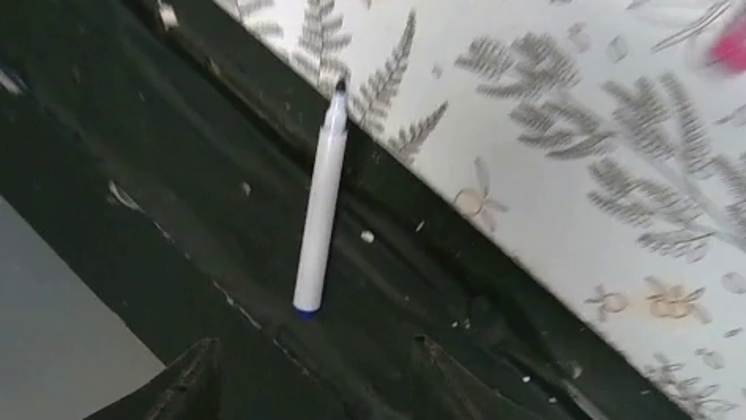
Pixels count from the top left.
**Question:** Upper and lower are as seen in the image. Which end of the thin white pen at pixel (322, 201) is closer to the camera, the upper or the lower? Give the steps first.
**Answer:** Ends: lower (303, 318); upper (342, 79)
Axis, upper to lower (right, down, forward): (-0.18, 0.92, 0.36)
Result: The upper end.

